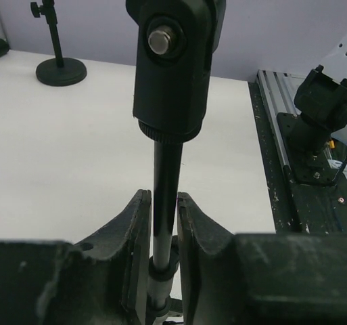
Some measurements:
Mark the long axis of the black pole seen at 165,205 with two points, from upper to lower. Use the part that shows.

168,142 and 160,271

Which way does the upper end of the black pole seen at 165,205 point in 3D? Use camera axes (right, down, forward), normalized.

x=0.06, y=-0.84, z=-0.55

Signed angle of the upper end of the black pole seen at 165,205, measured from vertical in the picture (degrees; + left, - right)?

-4

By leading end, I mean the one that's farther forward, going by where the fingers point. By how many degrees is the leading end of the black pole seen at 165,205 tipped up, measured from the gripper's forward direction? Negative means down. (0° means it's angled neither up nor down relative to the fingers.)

73

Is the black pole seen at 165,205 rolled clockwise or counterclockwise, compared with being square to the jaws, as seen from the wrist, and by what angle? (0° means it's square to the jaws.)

3° clockwise

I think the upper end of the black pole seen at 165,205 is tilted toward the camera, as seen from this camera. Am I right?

yep

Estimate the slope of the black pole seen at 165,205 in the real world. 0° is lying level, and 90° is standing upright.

77°

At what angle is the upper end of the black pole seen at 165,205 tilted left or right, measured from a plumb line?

3° left

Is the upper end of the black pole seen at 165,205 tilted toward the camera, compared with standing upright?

nope

